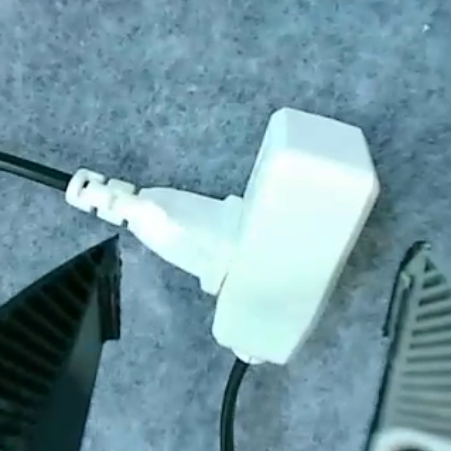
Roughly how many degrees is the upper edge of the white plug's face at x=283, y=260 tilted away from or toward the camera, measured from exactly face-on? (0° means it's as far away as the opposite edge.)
29° toward
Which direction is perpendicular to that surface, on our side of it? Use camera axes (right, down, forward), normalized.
(-0.10, 0.44, -0.89)
